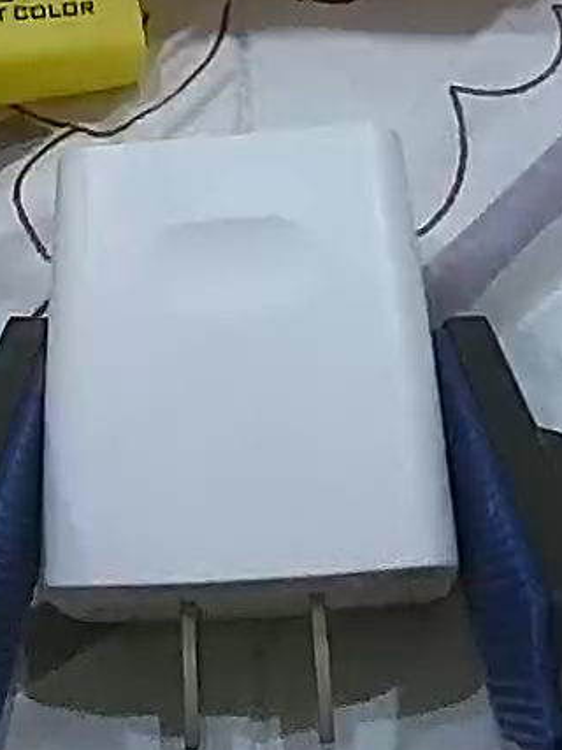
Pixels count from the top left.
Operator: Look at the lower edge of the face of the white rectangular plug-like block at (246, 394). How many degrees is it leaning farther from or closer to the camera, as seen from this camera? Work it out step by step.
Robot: Normal (right, down, forward): x=-0.04, y=-0.40, z=-0.92
Result: 23° closer to the camera
